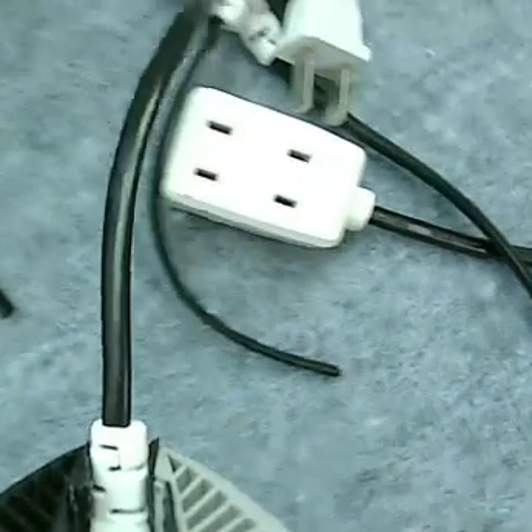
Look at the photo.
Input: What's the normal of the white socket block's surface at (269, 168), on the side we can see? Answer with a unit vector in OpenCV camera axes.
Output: x=0.24, y=0.03, z=-0.97
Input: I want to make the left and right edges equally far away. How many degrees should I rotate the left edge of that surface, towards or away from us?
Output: Turn it 14° away from us
